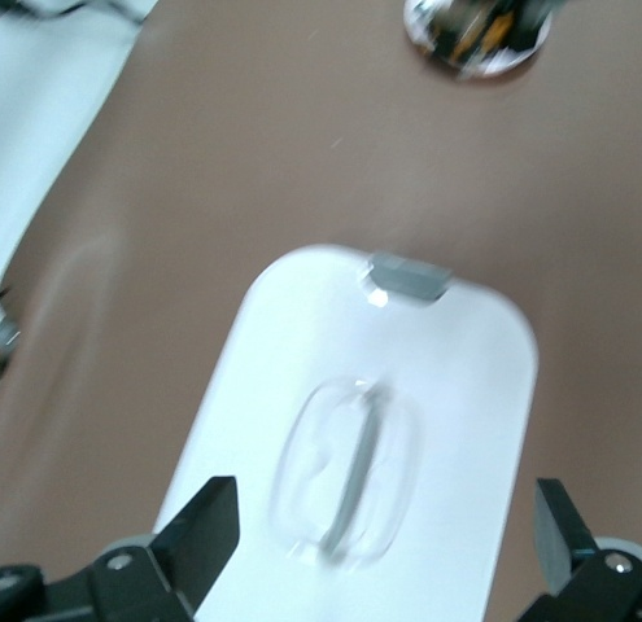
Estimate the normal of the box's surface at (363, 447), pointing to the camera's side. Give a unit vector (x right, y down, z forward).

[-0.13, -0.28, -0.95]

